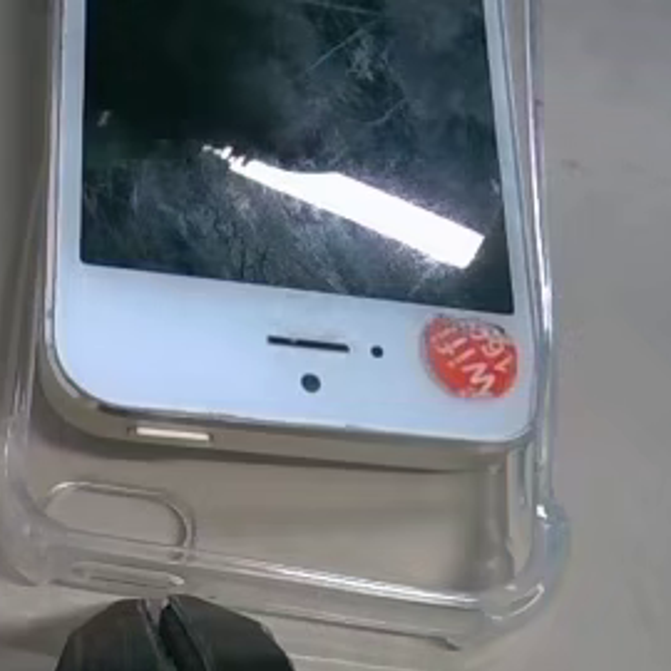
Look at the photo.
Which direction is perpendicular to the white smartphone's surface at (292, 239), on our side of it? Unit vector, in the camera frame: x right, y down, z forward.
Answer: (0.35, -0.47, -0.81)
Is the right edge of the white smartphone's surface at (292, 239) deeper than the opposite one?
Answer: yes
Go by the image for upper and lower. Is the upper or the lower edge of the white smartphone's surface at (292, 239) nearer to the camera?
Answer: lower
